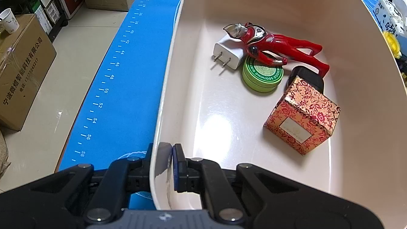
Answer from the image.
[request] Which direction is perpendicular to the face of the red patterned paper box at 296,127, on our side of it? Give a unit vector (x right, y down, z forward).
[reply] x=-0.64, y=0.60, z=-0.47
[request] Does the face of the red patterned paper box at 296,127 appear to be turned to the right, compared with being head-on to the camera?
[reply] No
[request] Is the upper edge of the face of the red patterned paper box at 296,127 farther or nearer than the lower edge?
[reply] Nearer
